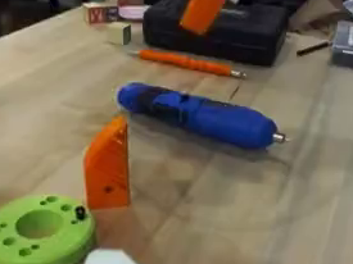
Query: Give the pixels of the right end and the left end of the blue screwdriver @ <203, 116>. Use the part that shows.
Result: <286, 141> and <118, 91>
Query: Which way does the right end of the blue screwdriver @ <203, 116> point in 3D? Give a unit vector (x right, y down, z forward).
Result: x=0.85, y=0.27, z=-0.46
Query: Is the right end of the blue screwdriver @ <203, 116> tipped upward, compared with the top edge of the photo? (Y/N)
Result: N
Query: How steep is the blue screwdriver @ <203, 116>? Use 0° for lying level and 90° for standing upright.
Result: 1 degree
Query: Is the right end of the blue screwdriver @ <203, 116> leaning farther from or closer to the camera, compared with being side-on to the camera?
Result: closer to the camera
